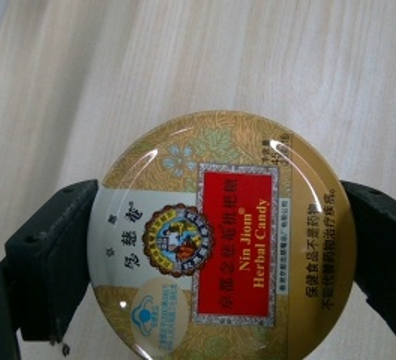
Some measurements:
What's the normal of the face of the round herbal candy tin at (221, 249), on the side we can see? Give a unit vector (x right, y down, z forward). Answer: x=0.02, y=-0.08, z=-1.00
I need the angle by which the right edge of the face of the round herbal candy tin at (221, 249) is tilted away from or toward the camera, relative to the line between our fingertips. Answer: 1° toward the camera
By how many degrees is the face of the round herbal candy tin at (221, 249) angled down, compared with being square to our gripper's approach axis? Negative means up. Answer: -22
